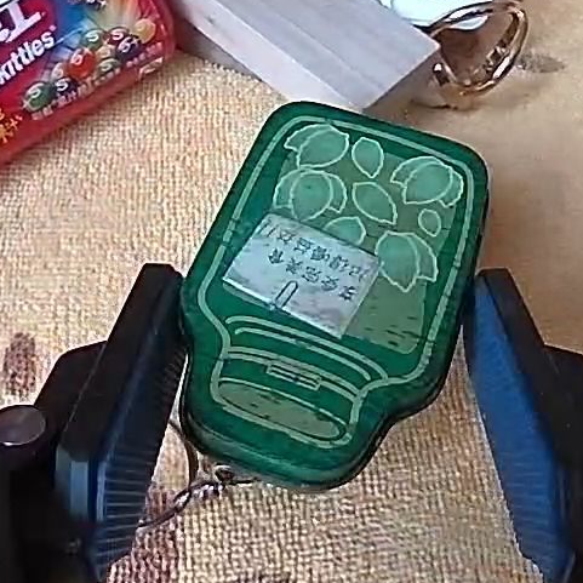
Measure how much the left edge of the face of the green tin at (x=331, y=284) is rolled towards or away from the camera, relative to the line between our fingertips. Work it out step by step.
Normal (right, down, forward): [0.05, -0.45, -0.89]
Line between the fingertips: [1.00, 0.01, -0.03]
Result: 4 deg towards the camera
